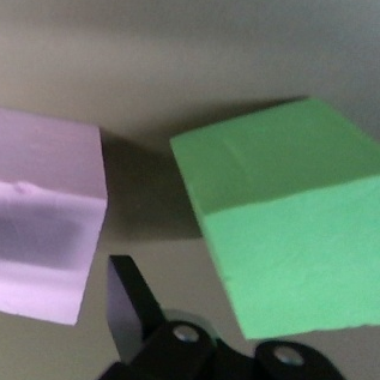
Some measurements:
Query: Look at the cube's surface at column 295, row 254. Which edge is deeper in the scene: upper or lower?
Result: Lower.
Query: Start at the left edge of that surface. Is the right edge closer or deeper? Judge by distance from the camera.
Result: Deeper.
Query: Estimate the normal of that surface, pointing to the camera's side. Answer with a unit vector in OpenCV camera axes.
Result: x=0.19, y=0.52, z=-0.83
